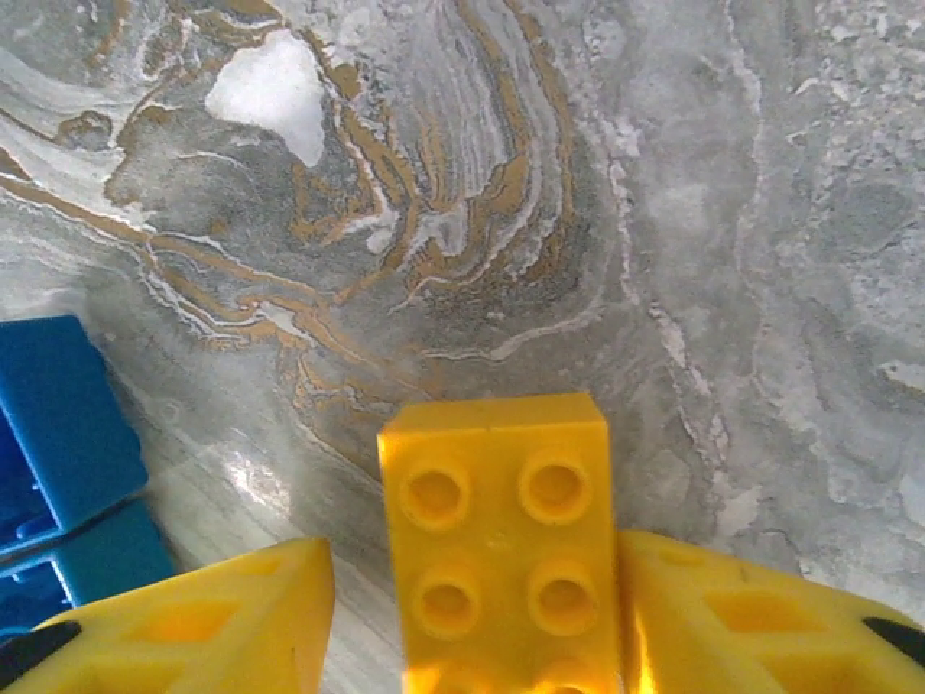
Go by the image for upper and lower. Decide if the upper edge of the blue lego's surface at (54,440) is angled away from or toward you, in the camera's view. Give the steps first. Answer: Normal (right, down, forward): x=0.92, y=-0.38, z=-0.10
Result: away
